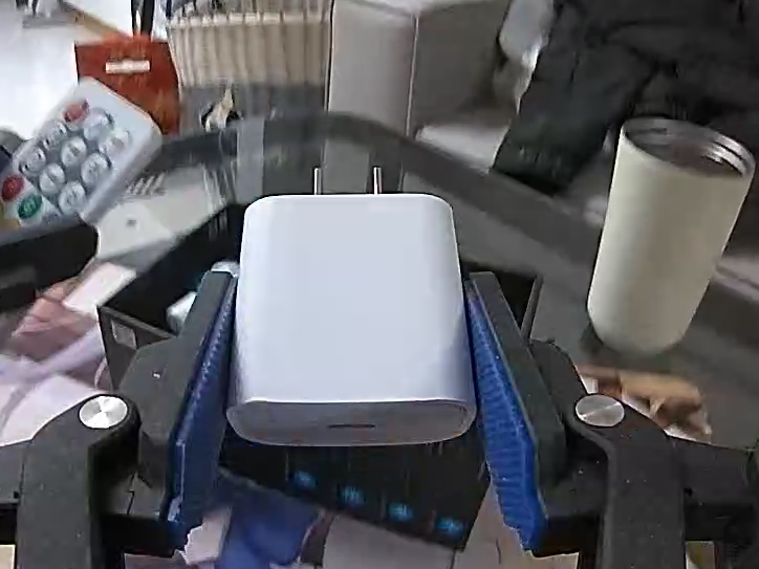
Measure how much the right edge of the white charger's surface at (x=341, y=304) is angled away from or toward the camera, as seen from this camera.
5° toward

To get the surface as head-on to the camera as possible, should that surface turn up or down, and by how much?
turn it 21° down

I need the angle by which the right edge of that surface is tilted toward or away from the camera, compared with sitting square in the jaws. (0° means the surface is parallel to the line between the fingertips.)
5° toward

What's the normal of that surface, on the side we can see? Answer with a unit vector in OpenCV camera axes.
(-0.04, -0.38, -0.92)

